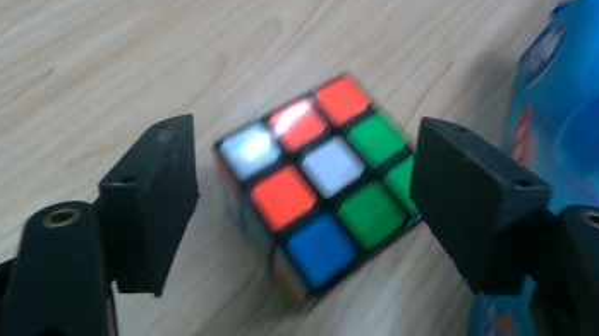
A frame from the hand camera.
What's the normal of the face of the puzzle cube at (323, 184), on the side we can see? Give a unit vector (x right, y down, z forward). (0.11, -0.45, -0.89)
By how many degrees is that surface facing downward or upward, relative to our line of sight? 25° upward
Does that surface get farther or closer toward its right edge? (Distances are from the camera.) Farther
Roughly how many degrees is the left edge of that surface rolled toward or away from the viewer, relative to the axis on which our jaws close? 3° toward the viewer
